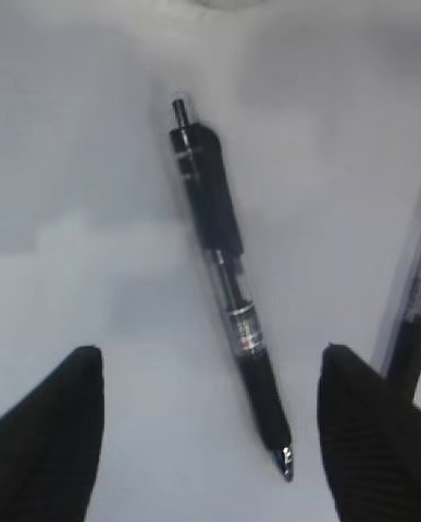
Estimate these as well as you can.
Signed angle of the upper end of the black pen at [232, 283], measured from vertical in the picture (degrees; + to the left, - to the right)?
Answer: 15
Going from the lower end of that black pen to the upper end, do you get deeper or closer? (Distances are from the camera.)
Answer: Closer
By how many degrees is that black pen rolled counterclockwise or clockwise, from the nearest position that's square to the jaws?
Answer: Counterclockwise by 15 degrees
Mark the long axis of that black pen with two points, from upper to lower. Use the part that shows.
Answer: [184, 97] and [284, 482]
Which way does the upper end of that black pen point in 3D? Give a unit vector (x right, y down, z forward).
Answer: [-0.25, -0.94, -0.21]
